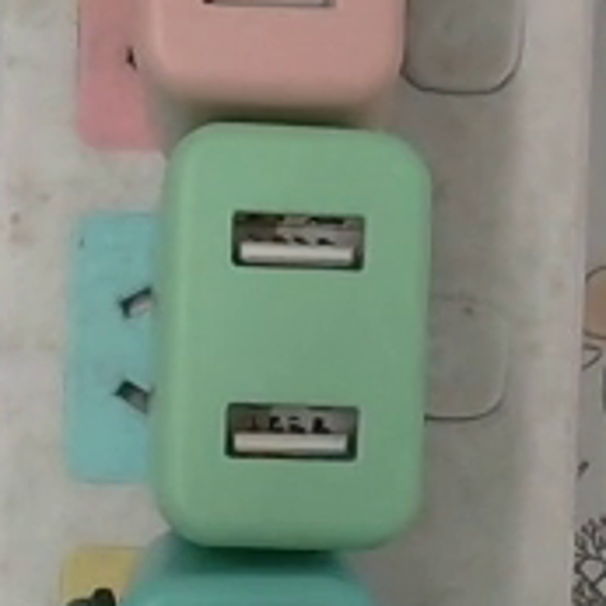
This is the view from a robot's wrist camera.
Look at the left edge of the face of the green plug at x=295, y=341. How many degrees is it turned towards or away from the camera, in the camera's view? Towards by 4 deg.
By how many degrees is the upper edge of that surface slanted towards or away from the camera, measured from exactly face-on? Away by 4 deg.
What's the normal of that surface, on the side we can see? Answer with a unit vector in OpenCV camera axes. x=0.08, y=-0.09, z=-0.99
